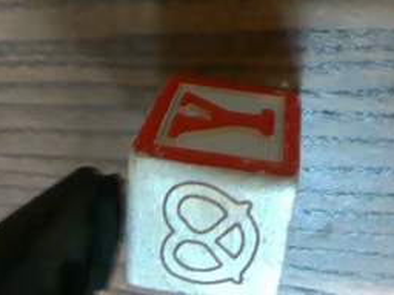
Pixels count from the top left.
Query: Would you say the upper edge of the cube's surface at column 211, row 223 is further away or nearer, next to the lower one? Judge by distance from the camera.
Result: Nearer.
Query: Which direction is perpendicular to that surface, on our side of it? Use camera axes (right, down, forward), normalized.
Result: x=-0.19, y=0.56, z=-0.81
